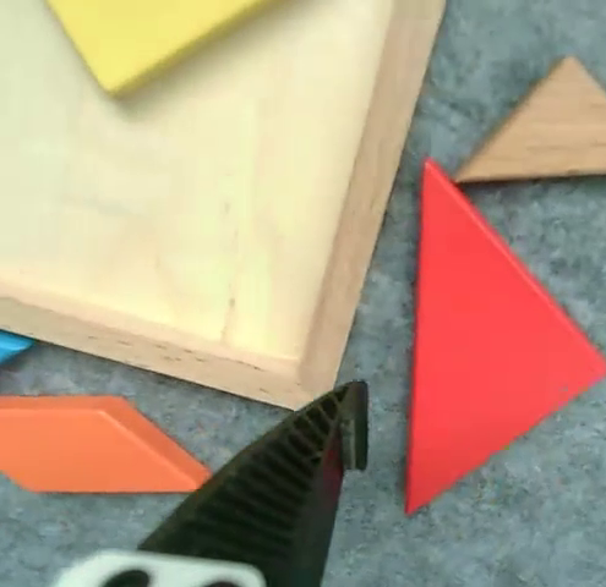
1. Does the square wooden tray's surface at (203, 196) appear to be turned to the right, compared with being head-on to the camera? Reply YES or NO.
NO
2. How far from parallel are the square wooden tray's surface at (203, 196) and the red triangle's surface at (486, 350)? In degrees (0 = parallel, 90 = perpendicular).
2°
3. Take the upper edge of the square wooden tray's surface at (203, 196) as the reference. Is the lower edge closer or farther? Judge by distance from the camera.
farther
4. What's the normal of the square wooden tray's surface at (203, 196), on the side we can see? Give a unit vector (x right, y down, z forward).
x=-0.20, y=0.32, z=-0.93
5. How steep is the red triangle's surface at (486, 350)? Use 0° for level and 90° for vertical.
3°
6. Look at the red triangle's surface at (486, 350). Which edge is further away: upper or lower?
the lower edge
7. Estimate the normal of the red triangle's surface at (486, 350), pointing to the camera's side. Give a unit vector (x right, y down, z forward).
x=-0.23, y=0.31, z=-0.92
